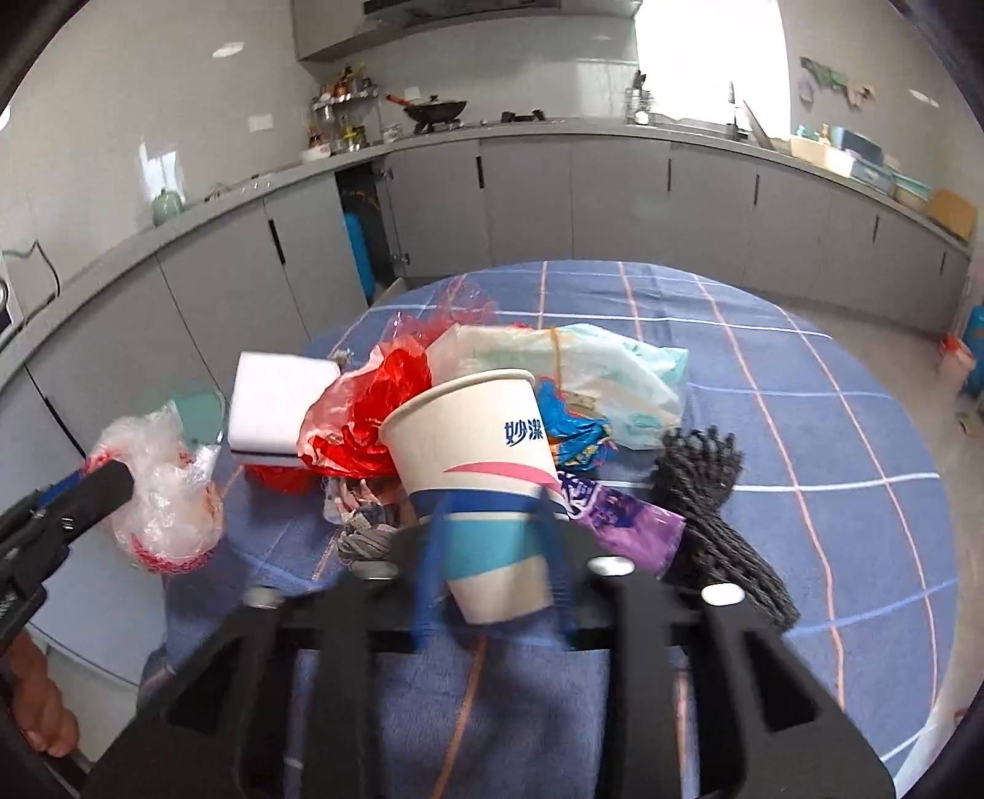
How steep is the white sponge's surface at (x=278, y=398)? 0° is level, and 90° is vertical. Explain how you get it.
Normal (right, down, forward): x=0.17, y=-0.48, z=-0.86
Up: x=-0.08, y=-0.74, z=-0.67
Result: 24°
